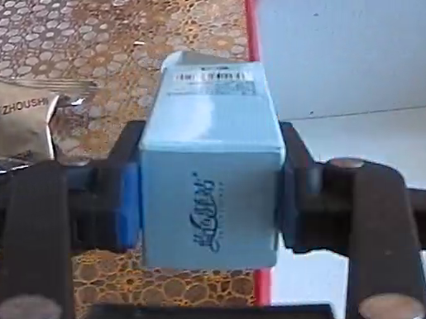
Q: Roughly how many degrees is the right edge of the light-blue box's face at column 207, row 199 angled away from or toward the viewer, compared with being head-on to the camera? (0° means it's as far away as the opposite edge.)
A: 1 degree toward the viewer
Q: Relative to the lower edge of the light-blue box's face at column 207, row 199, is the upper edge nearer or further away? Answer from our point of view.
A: nearer
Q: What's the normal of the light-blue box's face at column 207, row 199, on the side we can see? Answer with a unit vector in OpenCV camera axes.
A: x=-0.01, y=0.34, z=-0.94
